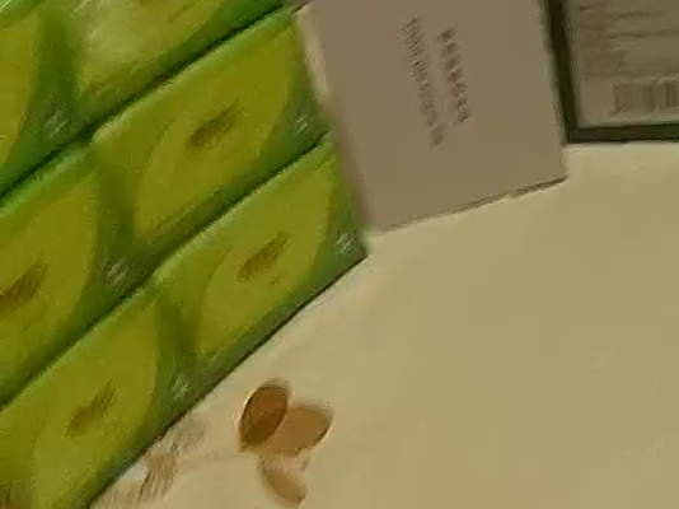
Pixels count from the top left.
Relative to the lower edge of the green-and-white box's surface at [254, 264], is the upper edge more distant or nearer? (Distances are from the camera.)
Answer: Nearer.
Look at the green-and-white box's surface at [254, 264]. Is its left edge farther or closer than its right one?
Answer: Closer.
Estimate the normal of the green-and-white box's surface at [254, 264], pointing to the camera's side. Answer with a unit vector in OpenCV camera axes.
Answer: [0.54, 0.32, -0.78]
